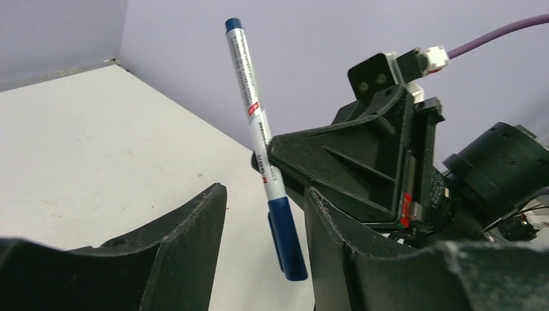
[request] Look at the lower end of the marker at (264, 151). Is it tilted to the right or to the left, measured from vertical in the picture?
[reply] to the right
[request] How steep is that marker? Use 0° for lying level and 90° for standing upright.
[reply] 32 degrees
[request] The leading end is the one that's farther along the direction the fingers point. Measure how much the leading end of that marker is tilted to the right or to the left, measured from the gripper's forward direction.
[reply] 17 degrees to the left
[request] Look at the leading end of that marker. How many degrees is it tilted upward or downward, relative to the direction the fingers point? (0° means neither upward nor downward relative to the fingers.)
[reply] 34 degrees upward
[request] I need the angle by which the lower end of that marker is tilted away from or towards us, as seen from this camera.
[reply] 9 degrees towards us
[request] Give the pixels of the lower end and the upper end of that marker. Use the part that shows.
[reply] (295, 281) and (232, 18)
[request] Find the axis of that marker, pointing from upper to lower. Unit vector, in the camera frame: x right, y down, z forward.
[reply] (0.24, 0.97, -0.10)
